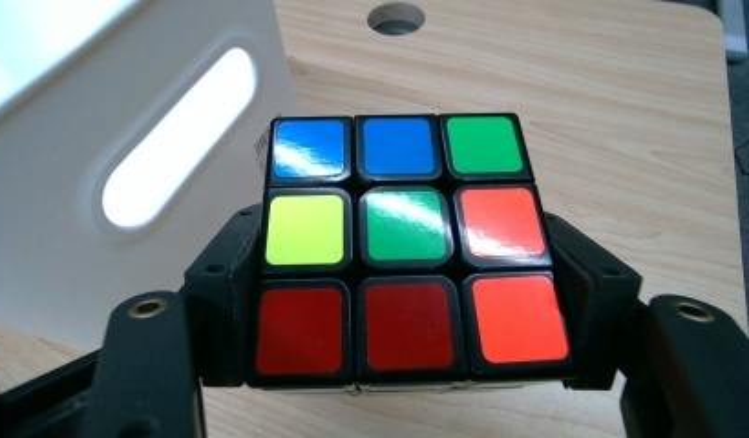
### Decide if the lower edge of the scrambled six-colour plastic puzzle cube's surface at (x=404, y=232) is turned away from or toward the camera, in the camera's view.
Toward

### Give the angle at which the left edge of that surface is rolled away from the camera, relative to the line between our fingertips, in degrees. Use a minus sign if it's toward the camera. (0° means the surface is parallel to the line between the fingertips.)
1

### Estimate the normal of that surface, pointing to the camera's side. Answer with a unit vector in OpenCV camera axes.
(0.02, -0.43, -0.90)

